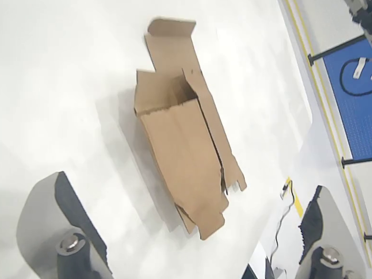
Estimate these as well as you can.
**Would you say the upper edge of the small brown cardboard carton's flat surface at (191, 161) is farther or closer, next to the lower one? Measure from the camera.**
Farther.

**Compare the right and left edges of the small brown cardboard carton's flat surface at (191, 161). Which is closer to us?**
Left.

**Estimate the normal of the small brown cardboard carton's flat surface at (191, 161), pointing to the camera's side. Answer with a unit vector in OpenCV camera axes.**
x=0.69, y=-0.19, z=-0.70

